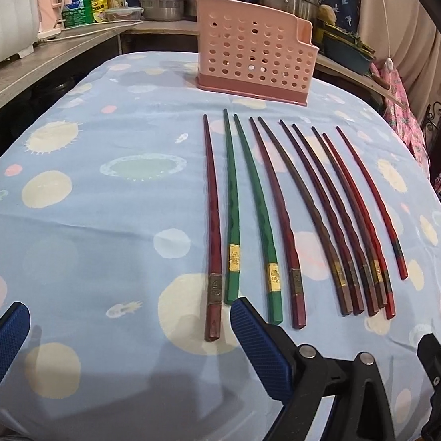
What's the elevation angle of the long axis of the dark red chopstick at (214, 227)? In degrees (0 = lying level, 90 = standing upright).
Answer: 0°
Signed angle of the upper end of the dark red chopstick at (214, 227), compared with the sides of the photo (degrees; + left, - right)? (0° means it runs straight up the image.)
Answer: 2
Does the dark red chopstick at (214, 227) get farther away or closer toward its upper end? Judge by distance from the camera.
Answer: farther away
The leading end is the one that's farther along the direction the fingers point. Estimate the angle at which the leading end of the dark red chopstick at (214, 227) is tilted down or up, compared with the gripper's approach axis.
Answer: 39° up
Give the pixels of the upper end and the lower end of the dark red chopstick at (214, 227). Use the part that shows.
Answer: (204, 114) and (211, 341)
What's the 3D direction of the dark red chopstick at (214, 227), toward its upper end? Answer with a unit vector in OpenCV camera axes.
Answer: x=-0.05, y=-0.78, z=0.63
